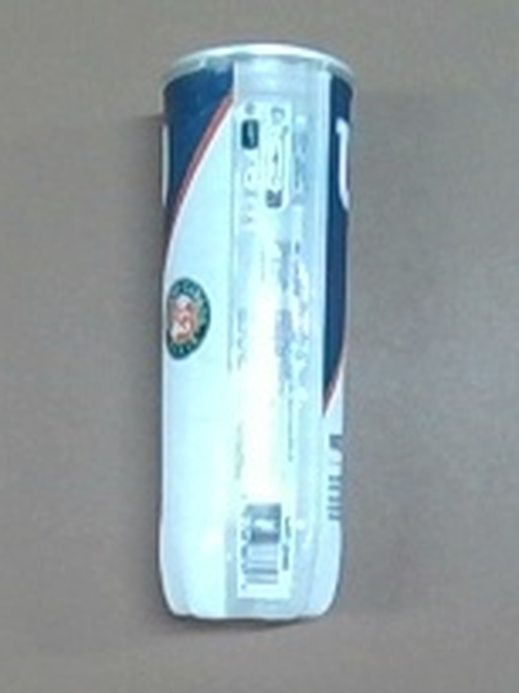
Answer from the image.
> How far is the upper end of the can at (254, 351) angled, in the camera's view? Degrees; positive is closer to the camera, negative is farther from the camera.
-8
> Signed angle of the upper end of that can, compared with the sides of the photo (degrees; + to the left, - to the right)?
0
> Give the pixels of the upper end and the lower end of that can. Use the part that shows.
(254, 45) and (254, 620)
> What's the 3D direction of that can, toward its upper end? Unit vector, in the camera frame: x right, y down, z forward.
x=-0.01, y=-0.99, z=0.14
